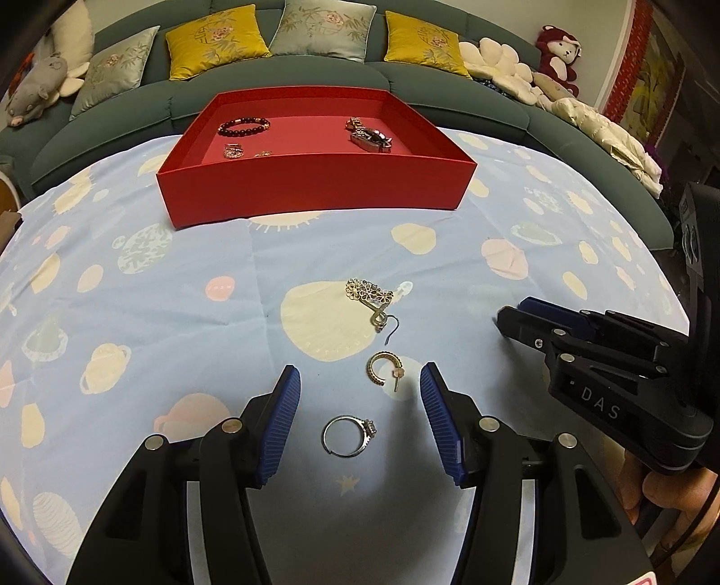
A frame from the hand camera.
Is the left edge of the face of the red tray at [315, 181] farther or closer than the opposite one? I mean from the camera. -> closer
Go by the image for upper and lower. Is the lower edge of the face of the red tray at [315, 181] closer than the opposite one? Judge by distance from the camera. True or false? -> false
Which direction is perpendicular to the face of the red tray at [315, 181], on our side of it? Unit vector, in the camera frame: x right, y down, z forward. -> [0.23, 0.81, -0.53]
